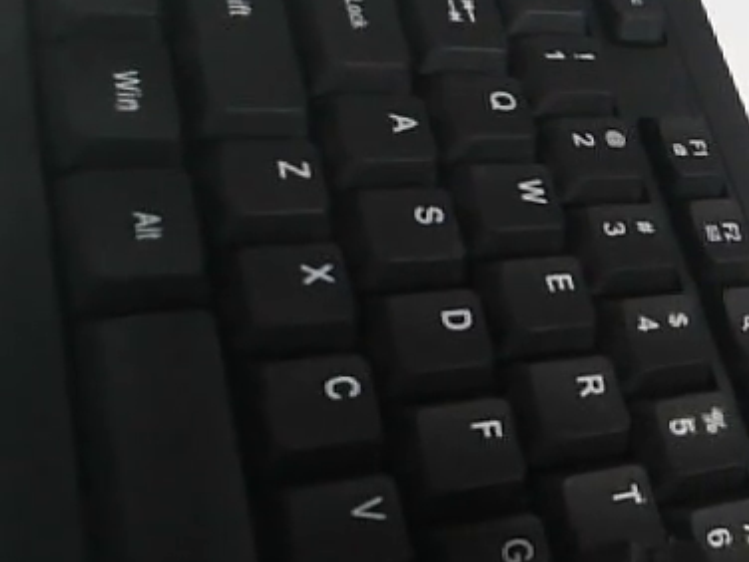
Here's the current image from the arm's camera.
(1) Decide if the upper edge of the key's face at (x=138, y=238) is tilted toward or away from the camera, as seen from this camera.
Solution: Away
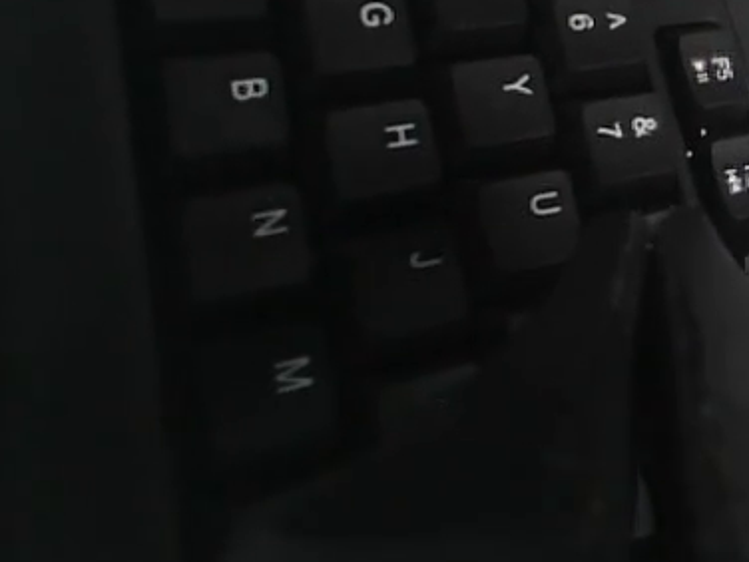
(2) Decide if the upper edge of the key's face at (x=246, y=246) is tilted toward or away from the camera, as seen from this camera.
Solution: Away
